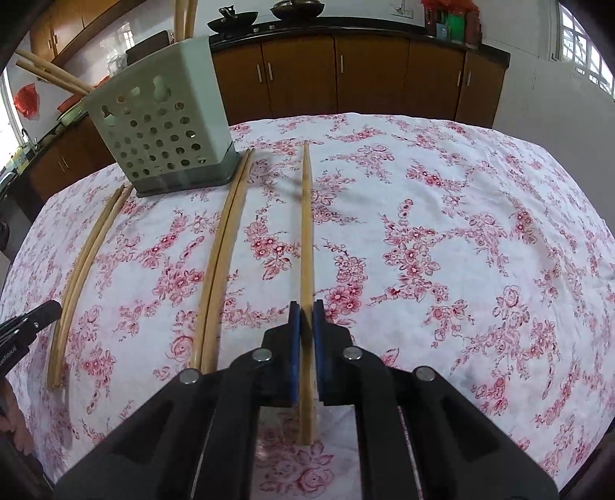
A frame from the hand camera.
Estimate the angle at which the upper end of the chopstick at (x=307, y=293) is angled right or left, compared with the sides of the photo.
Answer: 0°
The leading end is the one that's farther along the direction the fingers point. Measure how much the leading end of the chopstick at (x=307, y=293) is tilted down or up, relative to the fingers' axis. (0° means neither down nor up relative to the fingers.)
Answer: Up by 38°
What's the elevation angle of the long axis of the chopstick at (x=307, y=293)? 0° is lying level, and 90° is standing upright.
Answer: 0°
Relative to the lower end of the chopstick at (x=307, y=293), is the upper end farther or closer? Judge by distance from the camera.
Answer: Farther
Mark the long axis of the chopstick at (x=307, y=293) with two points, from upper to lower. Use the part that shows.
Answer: (x=306, y=140) and (x=307, y=444)
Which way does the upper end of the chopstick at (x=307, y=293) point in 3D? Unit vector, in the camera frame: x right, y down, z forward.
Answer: (0.00, -0.80, 0.61)
